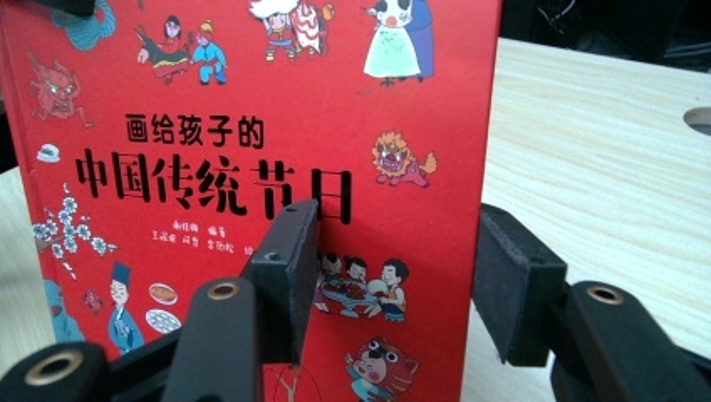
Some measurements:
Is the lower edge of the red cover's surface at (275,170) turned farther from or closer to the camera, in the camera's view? Farther from the camera.
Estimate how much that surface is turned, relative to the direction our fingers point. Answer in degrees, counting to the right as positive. -18
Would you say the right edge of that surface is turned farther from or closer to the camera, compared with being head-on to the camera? Closer to the camera.
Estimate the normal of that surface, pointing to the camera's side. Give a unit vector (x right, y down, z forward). [-0.31, 0.21, -0.93]
